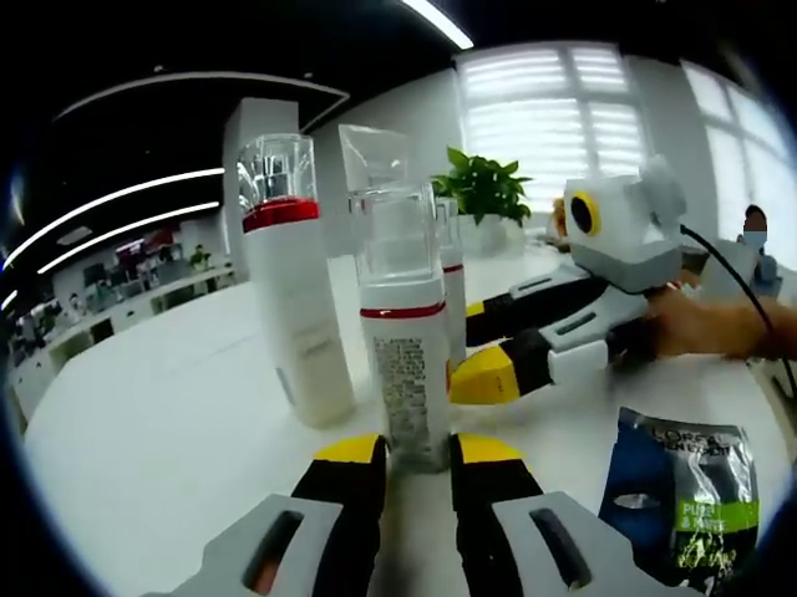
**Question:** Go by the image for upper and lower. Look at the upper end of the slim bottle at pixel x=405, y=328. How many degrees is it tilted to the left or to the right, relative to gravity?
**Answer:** 0 deg

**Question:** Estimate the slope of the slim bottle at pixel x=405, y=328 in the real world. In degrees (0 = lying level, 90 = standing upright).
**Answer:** 89 deg

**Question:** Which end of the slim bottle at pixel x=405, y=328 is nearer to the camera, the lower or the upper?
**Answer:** the upper end

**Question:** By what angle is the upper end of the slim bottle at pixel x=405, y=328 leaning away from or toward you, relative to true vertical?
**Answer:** 1 deg away from me

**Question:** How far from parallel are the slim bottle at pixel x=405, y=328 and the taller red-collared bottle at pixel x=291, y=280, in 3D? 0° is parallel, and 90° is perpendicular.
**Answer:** 4 deg

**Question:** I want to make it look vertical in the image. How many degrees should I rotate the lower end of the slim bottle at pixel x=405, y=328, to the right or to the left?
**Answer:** turn it 6 deg to the left

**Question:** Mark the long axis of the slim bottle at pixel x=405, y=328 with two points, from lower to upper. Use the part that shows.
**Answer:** x=420, y=473 and x=391, y=184

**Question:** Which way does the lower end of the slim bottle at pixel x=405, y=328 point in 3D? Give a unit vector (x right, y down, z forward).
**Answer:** x=0.10, y=0.96, z=0.25

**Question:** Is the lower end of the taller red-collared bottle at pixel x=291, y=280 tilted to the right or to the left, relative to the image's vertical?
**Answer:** to the right

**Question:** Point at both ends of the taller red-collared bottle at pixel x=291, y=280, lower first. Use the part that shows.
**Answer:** x=334, y=423 and x=272, y=134

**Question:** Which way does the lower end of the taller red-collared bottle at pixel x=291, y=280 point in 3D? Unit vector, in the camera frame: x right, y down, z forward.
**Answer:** x=0.16, y=0.96, z=0.23

